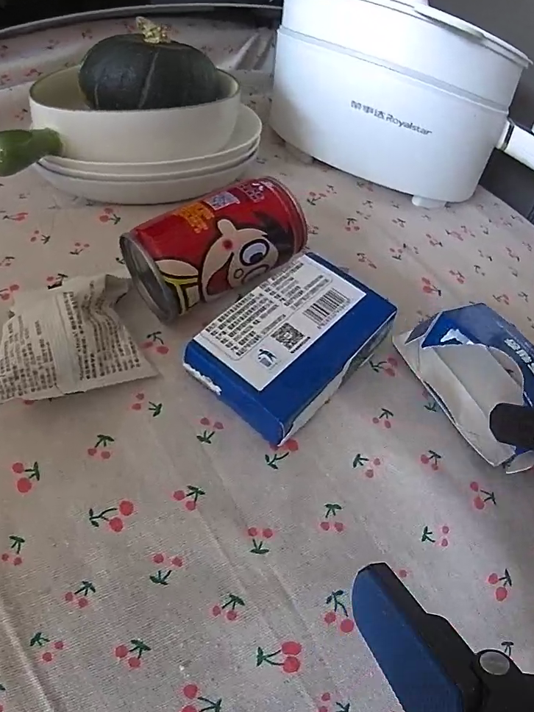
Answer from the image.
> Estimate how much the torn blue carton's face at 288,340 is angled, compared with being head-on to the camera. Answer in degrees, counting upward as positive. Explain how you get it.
Normal (right, down, forward): [0.06, -0.58, -0.81]
Result: 38
